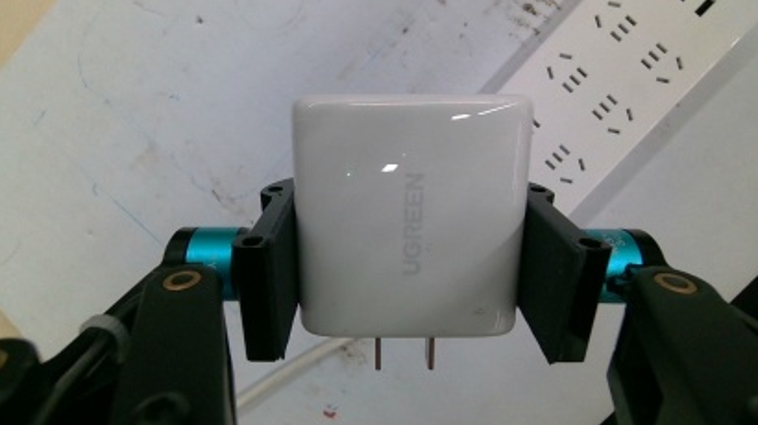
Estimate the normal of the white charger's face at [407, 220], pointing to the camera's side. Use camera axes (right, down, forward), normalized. (0.01, 0.24, -0.97)
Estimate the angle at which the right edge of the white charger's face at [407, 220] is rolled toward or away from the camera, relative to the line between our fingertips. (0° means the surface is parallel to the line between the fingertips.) Toward by 1°.
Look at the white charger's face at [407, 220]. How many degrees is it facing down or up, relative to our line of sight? Down by 15°.
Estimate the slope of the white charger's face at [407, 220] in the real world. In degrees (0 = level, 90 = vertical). 11°.
